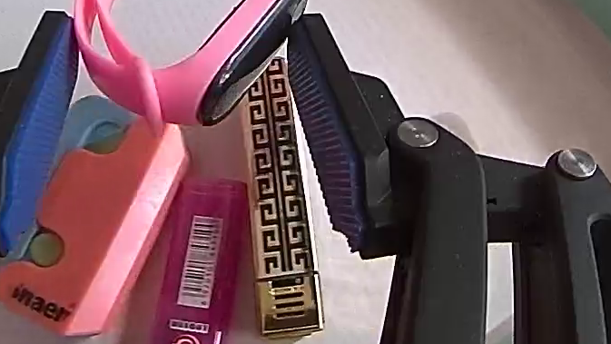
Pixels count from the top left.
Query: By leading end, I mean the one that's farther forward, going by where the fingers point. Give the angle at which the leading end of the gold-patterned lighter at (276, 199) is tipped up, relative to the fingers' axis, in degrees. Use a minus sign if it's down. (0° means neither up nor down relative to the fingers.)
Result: 28
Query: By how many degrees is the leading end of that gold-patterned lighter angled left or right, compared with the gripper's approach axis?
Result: 2° left
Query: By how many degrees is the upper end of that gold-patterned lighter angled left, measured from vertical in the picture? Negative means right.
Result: 7
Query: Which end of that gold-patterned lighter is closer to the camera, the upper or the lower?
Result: the lower end
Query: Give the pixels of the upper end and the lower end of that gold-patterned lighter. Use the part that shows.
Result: (259, 59) and (291, 336)
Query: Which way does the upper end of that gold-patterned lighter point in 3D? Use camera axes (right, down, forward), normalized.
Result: (-0.15, -0.95, 0.27)
